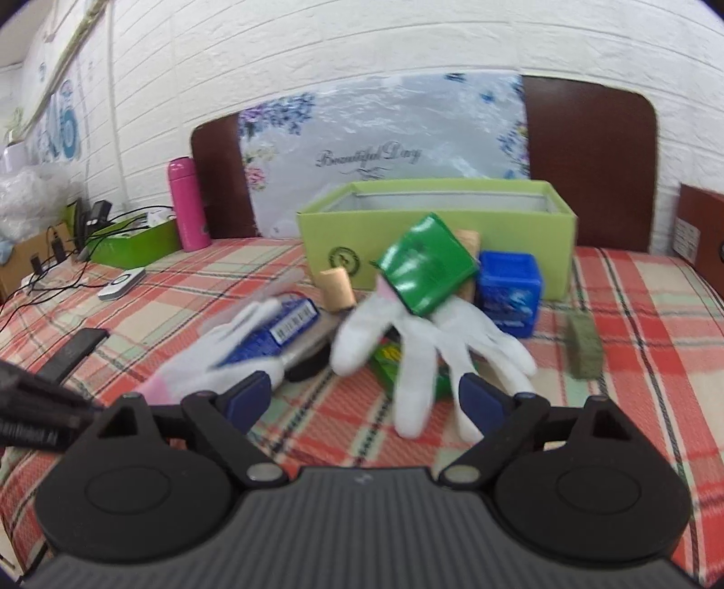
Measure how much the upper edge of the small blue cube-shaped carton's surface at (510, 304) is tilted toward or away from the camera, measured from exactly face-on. Toward the camera by 29 degrees
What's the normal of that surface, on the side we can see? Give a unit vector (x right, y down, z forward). (-0.32, 0.46, -0.83)
